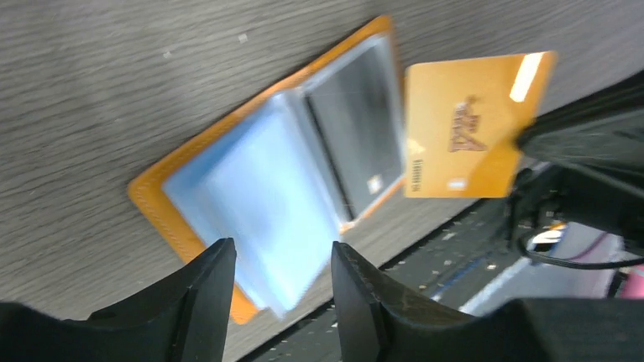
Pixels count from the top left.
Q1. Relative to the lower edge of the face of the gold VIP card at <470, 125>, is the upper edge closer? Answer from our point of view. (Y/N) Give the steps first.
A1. Normal (right, down, forward): (-0.01, 0.66, -0.75)
Result: Y

